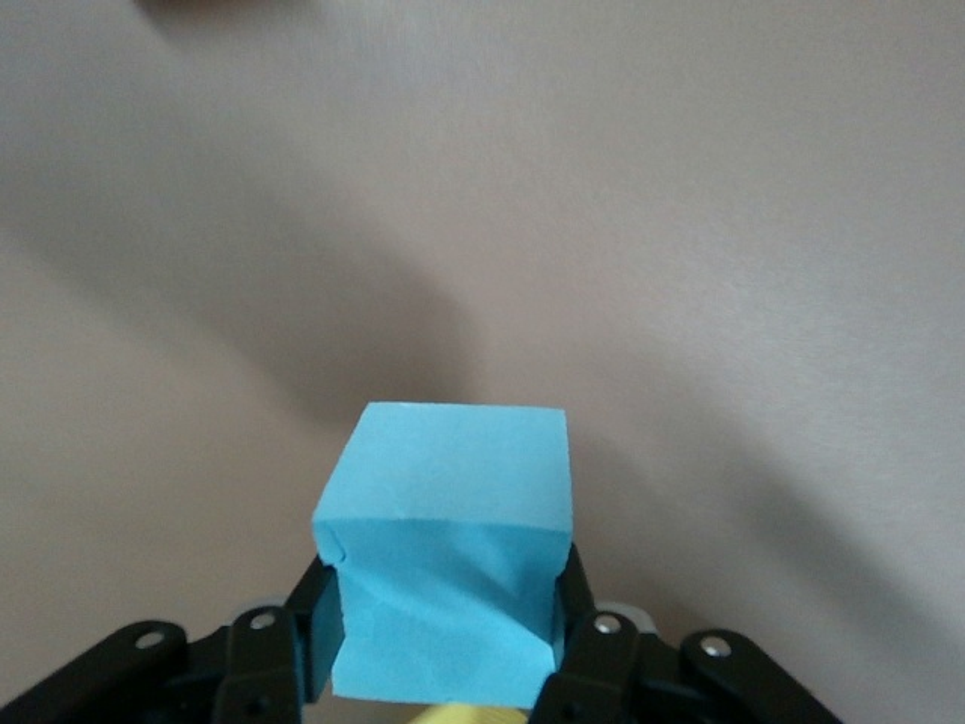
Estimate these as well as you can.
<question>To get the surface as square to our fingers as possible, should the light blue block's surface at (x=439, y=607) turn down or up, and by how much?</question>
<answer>turn it up by 18°</answer>
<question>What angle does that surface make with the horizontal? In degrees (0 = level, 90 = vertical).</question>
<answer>7°</answer>
